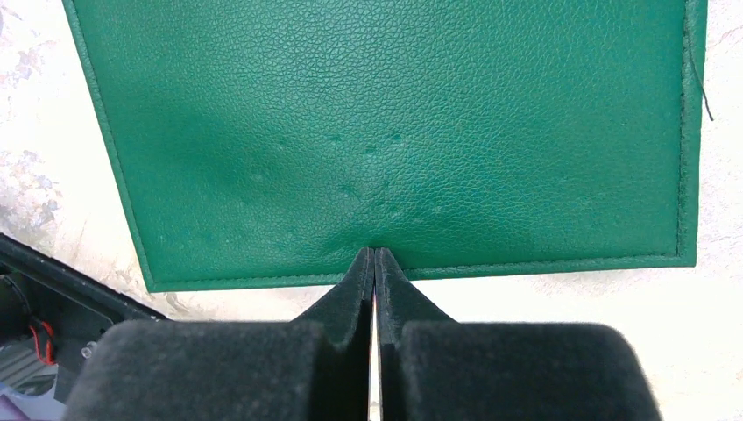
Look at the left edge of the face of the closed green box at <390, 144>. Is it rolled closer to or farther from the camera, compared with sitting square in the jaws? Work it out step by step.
Normal (right, down, forward): x=-0.20, y=0.23, z=-0.95
Line between the fingertips: x=1.00, y=0.00, z=-0.02
Result: Farther from the camera.
